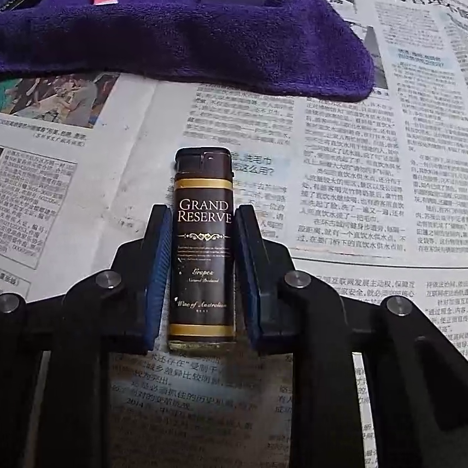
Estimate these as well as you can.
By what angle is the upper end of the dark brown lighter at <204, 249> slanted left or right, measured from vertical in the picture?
right by 1 degree
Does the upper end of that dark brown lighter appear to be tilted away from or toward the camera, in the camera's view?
away
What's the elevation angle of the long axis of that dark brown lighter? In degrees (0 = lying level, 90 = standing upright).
3 degrees
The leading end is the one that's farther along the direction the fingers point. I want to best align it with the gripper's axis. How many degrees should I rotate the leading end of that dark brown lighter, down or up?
turn it down by 44 degrees
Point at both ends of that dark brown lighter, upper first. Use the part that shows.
<205, 147> and <202, 351>
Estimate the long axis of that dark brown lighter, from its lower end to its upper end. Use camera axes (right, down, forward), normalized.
(-0.02, -0.97, 0.24)
